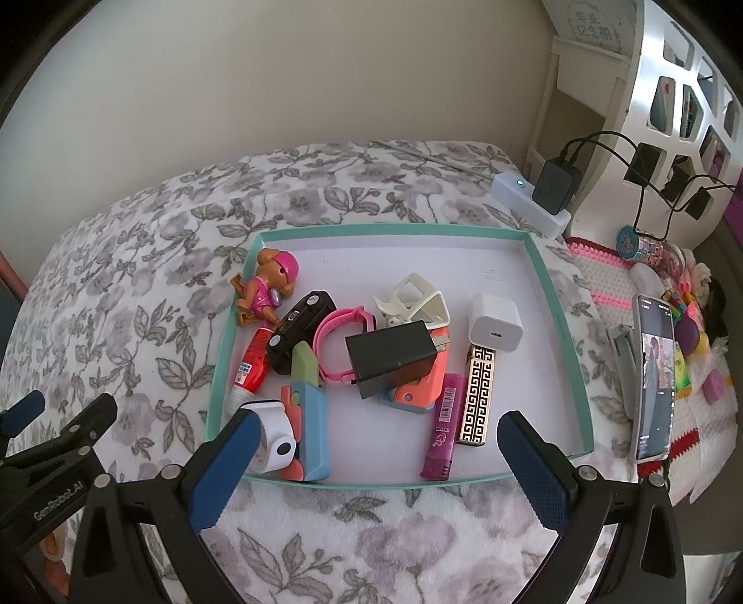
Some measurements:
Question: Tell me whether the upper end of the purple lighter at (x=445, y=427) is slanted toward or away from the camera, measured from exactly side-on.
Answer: away from the camera

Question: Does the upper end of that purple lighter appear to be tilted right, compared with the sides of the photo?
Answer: yes

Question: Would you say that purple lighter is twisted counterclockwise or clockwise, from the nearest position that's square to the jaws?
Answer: clockwise

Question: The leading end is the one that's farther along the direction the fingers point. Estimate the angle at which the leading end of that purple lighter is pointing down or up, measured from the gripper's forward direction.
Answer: 48 degrees up

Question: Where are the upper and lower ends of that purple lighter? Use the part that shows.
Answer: (x=455, y=373) and (x=433, y=481)

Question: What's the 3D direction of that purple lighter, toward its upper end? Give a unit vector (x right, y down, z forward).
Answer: (0.26, -0.82, 0.51)

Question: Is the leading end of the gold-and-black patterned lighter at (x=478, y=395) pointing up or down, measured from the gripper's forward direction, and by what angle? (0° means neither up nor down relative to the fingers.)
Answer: 48 degrees up

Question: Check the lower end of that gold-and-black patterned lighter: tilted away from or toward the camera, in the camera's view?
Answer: toward the camera

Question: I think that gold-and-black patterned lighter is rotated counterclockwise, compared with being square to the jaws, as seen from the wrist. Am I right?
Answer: no

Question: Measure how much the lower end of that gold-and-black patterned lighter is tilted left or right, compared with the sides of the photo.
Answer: 7 degrees left

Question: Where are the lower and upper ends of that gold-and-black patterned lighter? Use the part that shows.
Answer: (x=470, y=446) and (x=483, y=344)

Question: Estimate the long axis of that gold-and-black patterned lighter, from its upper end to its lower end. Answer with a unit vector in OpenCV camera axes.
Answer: (-0.24, 0.82, -0.51)

